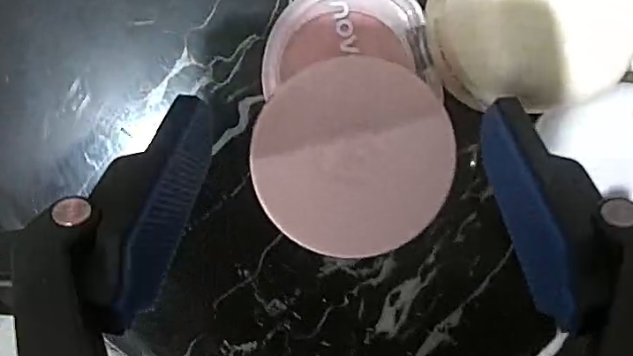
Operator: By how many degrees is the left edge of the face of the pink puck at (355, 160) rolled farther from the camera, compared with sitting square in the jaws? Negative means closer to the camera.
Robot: -9
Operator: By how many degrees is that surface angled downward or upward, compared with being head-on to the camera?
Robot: 7 degrees downward
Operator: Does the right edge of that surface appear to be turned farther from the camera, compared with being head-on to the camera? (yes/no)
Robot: yes
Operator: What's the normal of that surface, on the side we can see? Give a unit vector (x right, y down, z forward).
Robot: (0.11, 0.15, -0.98)
